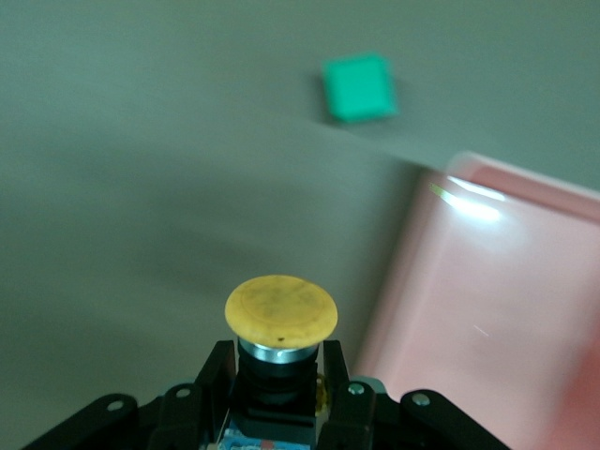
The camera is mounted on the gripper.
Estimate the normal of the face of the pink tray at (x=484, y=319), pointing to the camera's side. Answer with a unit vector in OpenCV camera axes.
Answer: (-0.05, 0.15, -0.99)
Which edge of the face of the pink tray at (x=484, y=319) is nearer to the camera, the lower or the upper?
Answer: upper
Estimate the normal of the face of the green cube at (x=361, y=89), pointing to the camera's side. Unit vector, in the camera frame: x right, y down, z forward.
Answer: (-0.05, 0.15, -0.99)
